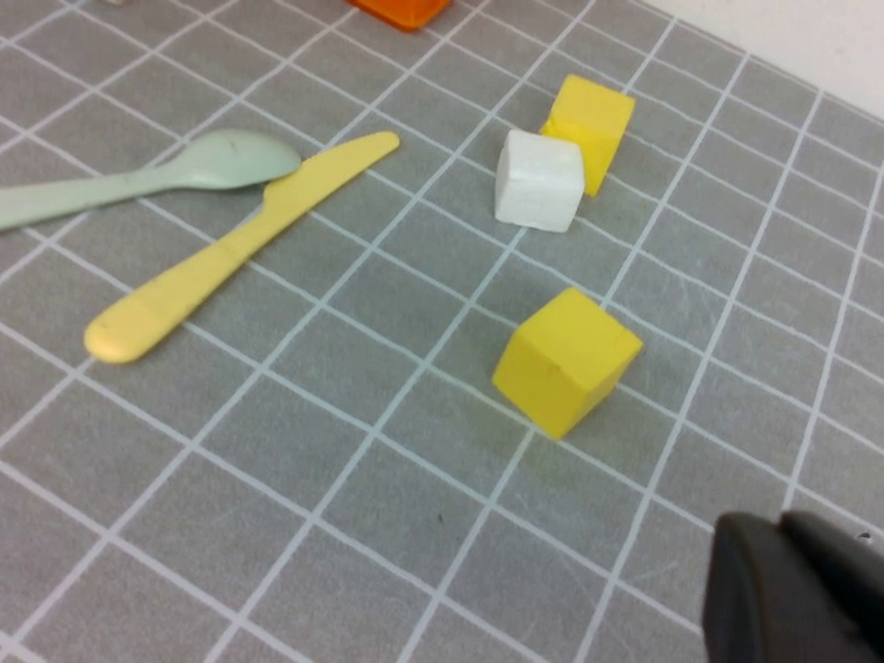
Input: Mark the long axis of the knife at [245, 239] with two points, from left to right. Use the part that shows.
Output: [95, 358] and [388, 124]
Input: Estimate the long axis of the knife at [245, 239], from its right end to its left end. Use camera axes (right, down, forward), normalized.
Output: x=-0.49, y=0.58, z=-0.65
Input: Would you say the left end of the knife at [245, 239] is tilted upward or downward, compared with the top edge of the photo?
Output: down
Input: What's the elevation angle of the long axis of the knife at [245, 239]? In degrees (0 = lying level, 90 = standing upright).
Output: 3 deg
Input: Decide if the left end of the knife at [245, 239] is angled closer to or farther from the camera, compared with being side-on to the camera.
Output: closer
